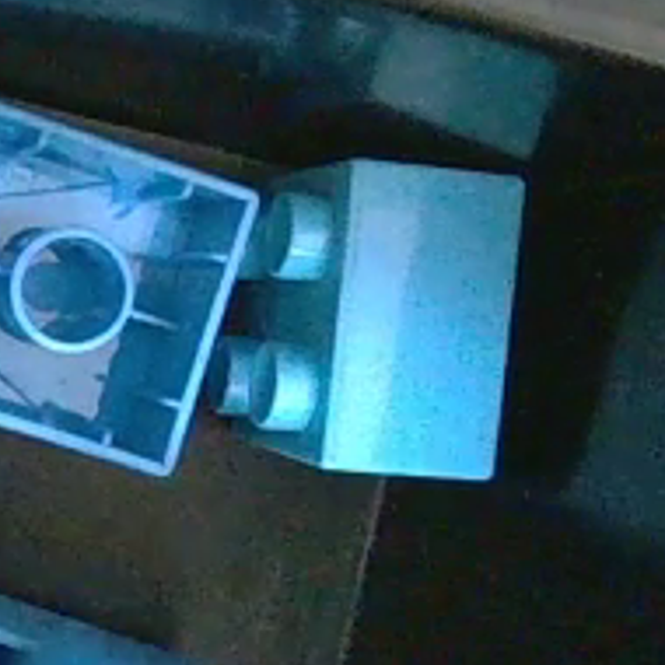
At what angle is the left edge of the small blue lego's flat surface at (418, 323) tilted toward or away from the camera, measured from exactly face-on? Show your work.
Normal (right, down, forward): [0.34, 0.04, -0.94]
Result: 24° toward the camera
